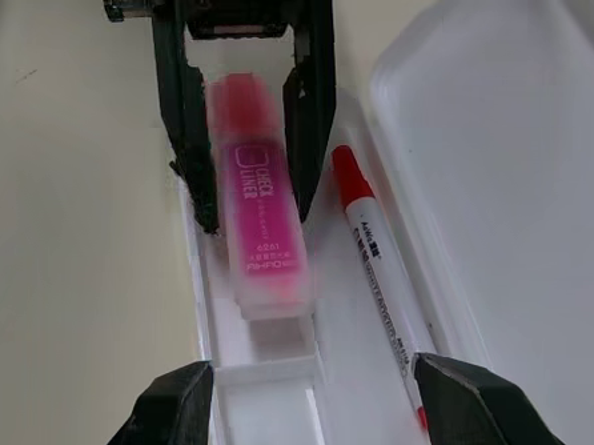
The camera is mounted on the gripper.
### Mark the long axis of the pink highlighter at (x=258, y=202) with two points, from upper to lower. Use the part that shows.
(x=235, y=74) and (x=279, y=320)

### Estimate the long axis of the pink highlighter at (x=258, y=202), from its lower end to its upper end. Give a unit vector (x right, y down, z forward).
x=-0.18, y=-0.81, z=0.56

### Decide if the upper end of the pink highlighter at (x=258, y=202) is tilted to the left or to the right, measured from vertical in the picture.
To the left.

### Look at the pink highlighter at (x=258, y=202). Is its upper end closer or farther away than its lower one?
Farther away.

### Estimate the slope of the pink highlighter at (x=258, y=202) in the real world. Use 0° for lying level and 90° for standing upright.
1°.

